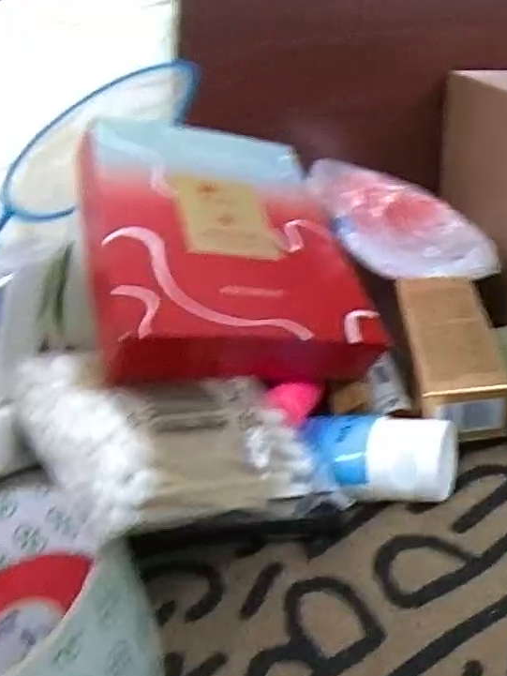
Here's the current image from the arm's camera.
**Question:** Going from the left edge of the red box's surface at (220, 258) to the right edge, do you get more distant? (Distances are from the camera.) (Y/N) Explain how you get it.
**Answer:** Normal (right, down, forward): [0.38, -0.69, -0.62]
Result: Y

